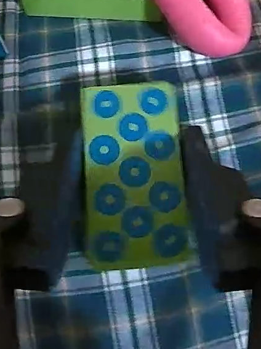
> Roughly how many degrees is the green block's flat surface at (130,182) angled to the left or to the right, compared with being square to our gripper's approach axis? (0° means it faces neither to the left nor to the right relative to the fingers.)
left by 3°
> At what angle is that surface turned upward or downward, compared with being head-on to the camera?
up by 7°
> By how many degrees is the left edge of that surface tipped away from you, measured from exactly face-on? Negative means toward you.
1
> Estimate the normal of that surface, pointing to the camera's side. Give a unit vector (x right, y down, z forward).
x=-0.02, y=-0.14, z=-0.99
